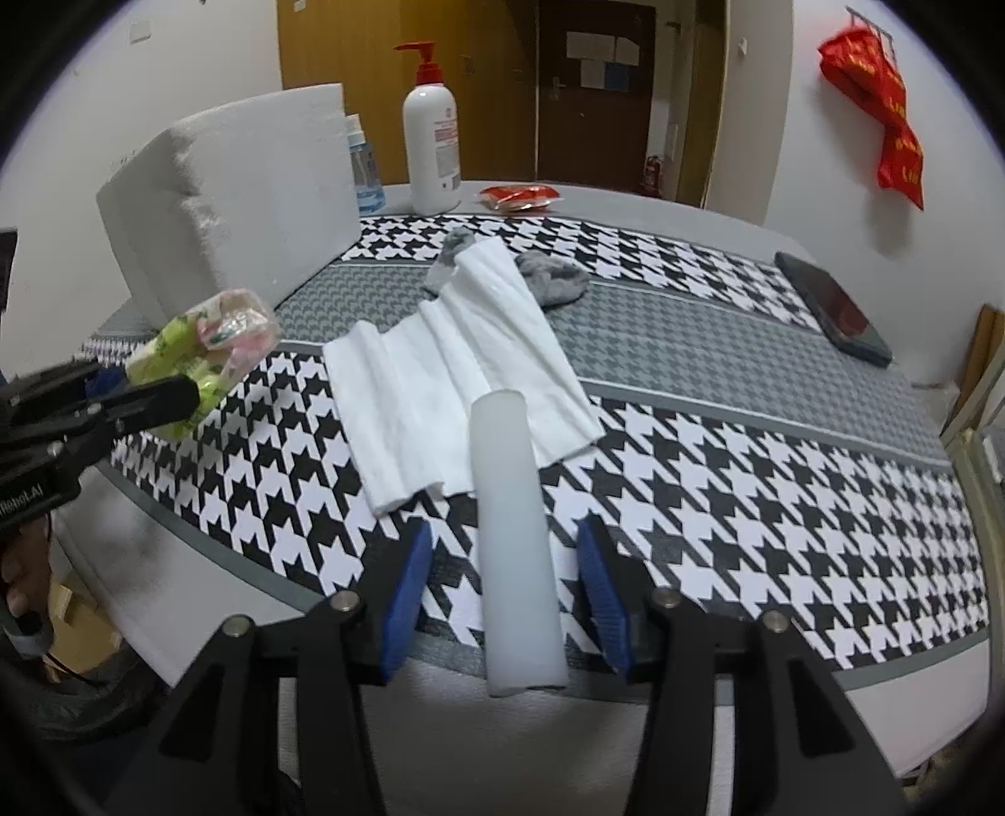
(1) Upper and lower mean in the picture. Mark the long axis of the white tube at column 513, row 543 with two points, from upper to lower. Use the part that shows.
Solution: column 499, row 390 and column 527, row 693
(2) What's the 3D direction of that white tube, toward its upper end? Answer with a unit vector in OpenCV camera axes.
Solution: [-0.07, -0.74, 0.67]
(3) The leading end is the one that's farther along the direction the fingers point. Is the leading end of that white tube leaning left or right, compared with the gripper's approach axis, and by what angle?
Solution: left by 5°
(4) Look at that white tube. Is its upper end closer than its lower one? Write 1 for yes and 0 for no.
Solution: 0
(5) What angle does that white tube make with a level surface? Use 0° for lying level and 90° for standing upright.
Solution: 2°
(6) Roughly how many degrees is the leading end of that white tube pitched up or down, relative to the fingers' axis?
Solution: up by 36°
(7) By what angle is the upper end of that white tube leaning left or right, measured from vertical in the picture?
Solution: left by 5°
